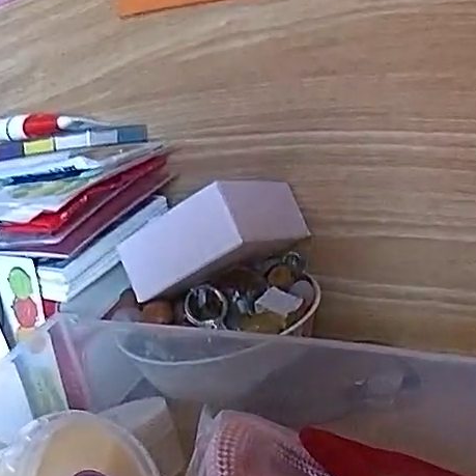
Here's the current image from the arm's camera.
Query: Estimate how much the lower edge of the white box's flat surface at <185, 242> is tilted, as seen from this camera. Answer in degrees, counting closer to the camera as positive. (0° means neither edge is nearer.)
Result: -10
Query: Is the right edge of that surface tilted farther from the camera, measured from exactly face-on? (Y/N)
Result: N
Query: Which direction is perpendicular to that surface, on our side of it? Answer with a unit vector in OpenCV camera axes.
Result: (-0.50, 0.14, -0.86)
